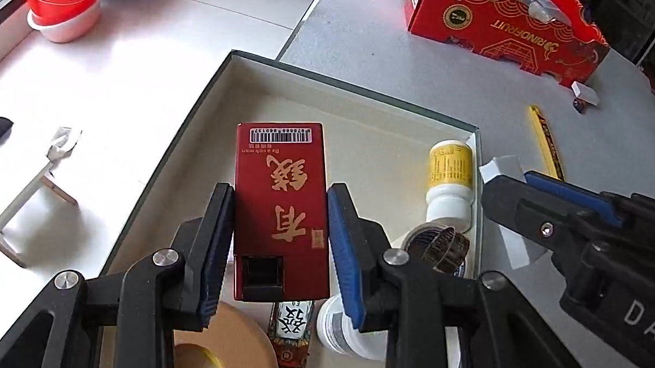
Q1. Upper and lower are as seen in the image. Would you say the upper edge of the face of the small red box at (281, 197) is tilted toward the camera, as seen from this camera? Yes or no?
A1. No.

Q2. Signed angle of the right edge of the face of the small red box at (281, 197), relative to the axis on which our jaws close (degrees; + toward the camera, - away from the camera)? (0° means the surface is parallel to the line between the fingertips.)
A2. -1

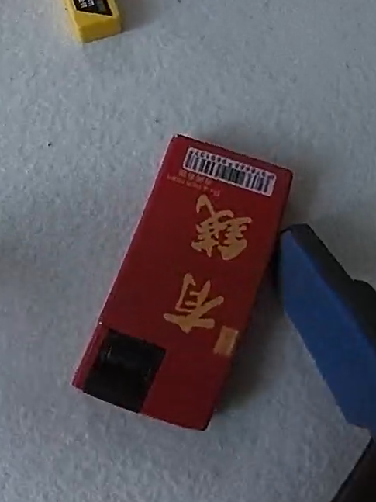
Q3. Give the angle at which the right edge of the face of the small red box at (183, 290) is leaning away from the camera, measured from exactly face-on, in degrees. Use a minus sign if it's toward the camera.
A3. 6

